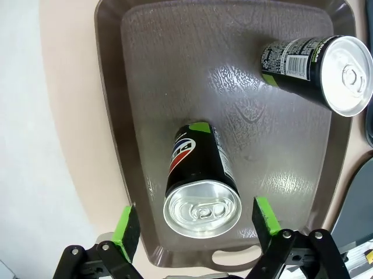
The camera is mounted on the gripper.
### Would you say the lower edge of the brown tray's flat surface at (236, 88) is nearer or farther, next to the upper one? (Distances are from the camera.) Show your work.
Normal (right, down, forward): [0.00, 0.38, -0.92]
Result: farther

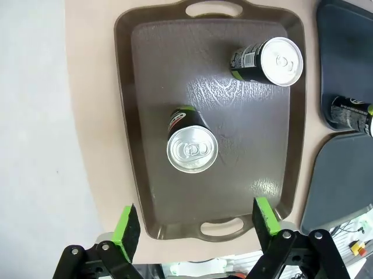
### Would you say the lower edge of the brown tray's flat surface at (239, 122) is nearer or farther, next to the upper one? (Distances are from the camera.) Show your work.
Normal (right, down, forward): [0.08, 0.31, -0.95]
Result: farther

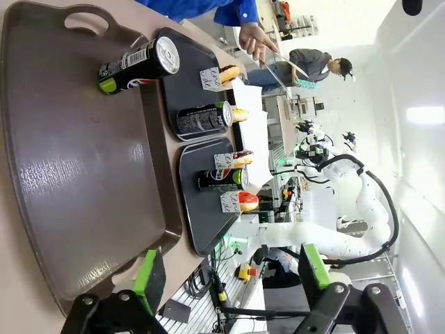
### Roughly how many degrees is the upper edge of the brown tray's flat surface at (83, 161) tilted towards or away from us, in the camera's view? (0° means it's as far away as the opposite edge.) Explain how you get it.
Normal (right, down, forward): [0.92, -0.09, -0.39]
Result: 8° away

